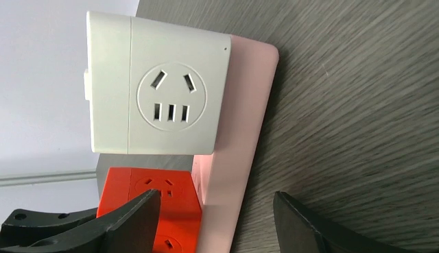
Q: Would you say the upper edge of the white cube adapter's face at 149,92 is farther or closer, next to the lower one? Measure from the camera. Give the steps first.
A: Normal (right, down, forward): (0.19, 0.32, -0.93)
Result: Closer
